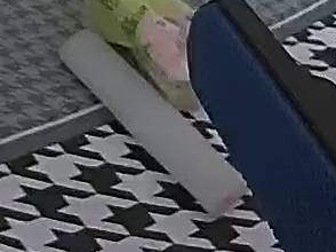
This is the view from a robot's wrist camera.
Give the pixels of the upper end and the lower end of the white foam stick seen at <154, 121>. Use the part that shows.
<74, 35> and <234, 206>

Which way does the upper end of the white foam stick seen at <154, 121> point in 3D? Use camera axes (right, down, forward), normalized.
x=-0.64, y=-0.68, z=0.37

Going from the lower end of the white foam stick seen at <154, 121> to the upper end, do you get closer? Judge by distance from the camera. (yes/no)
No

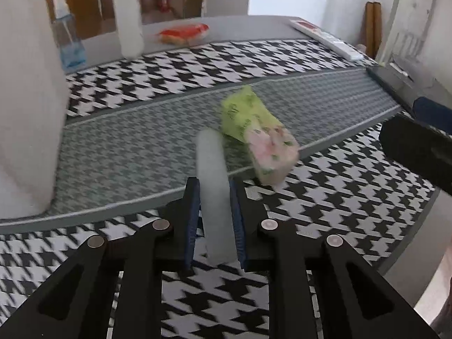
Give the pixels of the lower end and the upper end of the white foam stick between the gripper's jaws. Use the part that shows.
<222, 264> and <209, 127>

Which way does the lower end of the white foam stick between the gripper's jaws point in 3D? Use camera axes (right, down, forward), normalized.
x=0.12, y=0.90, z=-0.41

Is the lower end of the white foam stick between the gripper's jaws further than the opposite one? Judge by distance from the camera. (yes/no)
No

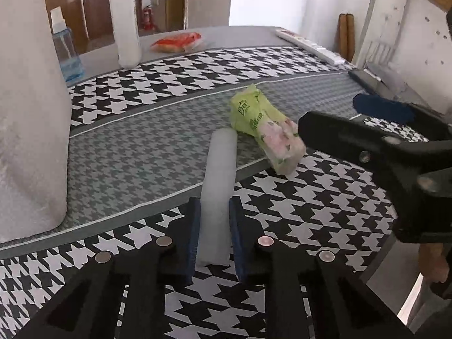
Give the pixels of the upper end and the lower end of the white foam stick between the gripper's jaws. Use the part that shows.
<224, 127> and <209, 266>

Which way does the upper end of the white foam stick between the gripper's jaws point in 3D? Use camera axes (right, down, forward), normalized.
x=0.07, y=-0.84, z=0.54

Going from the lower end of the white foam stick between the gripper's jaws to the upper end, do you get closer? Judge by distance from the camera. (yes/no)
No

